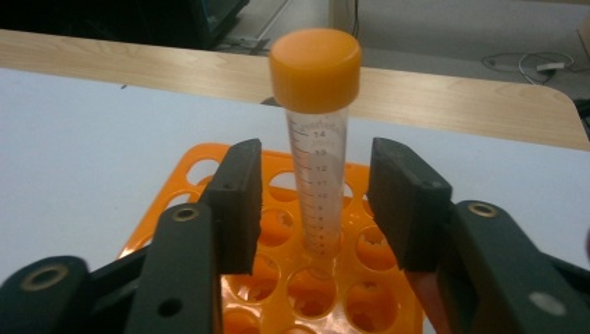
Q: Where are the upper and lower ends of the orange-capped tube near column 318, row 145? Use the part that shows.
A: column 313, row 29 and column 322, row 257
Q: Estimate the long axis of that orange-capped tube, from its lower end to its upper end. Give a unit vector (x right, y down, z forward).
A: x=-0.08, y=-0.67, z=-0.74
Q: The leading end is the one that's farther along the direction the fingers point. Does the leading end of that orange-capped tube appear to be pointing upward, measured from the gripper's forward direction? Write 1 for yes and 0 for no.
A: 0
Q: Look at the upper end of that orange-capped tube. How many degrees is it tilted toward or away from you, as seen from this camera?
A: Toward by 51°
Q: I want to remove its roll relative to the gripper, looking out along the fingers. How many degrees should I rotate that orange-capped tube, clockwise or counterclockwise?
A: Turn it CW by 6°
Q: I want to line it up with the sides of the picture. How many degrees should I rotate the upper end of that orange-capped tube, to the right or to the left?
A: Turn it right by 2°
